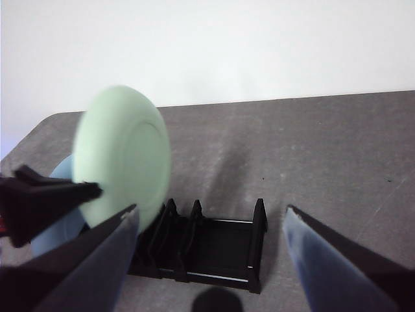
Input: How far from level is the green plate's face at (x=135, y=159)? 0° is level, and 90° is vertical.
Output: 90°
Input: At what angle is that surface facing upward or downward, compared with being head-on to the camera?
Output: 5° down
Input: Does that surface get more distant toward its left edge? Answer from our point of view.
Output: No
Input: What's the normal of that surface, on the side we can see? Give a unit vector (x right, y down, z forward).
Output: x=0.92, y=0.04, z=-0.38
